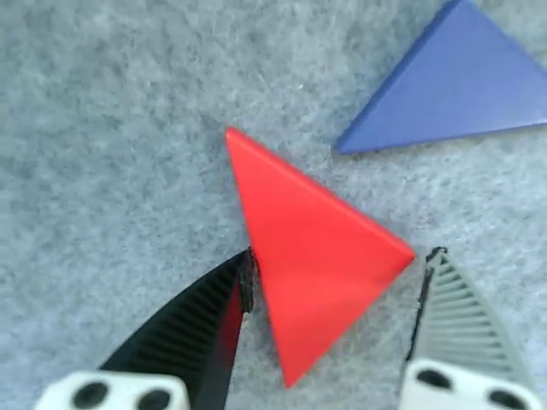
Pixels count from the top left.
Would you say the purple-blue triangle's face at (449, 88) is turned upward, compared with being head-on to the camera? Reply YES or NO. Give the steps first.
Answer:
Normal (right, down, forward): [-0.05, 0.40, -0.91]
Result: NO
